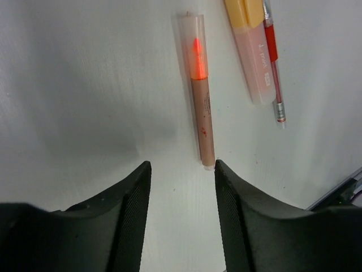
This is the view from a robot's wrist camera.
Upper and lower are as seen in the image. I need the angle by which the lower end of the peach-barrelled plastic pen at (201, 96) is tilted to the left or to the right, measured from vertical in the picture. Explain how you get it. Ends: lower (208, 169); upper (192, 14)
Result: 6° right
